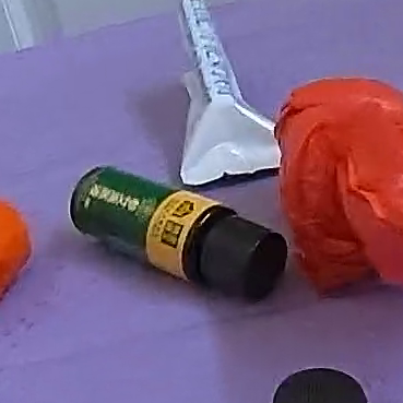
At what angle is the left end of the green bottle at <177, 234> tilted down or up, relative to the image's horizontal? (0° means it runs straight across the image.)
24° up.

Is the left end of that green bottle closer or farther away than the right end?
Farther away.

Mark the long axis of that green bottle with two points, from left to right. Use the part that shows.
<73, 189> and <280, 281>

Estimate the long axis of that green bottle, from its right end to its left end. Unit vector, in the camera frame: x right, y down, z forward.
x=-0.75, y=-0.31, z=0.59

